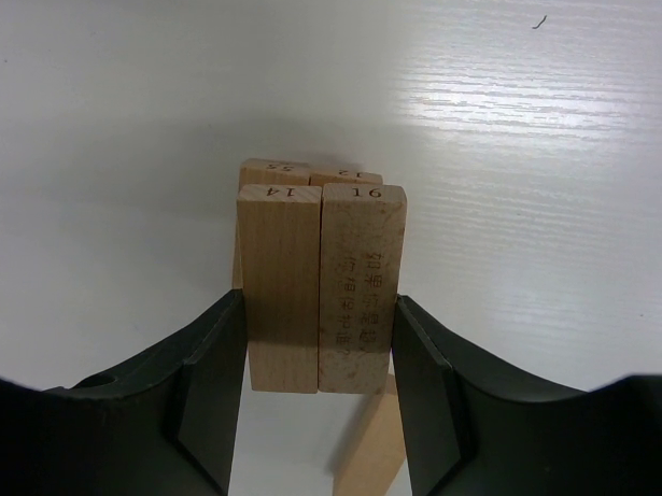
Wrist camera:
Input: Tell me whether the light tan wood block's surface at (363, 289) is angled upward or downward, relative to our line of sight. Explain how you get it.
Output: Normal (right, down, forward): x=-0.04, y=0.44, z=-0.90
Result: down
